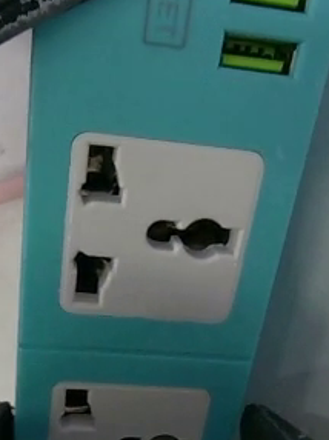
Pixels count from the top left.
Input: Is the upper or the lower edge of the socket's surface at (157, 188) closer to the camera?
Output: the upper edge
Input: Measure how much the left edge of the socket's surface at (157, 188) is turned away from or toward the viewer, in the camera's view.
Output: toward the viewer by 9°
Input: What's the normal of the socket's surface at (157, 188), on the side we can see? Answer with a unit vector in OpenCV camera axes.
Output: (0.16, 0.28, -0.95)
